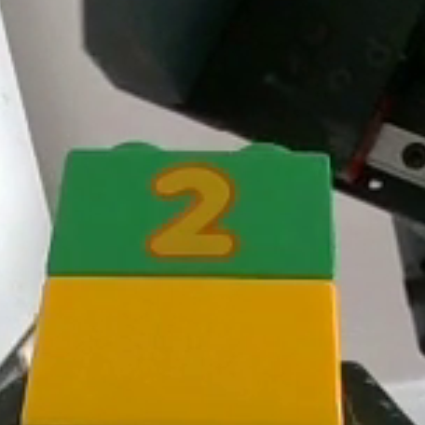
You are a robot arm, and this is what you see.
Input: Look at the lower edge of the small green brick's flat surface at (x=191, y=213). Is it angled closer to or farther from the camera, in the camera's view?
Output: closer to the camera
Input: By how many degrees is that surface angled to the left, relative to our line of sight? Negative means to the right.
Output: 1
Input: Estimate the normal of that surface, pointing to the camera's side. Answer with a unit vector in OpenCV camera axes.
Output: (0.00, -0.67, -0.74)
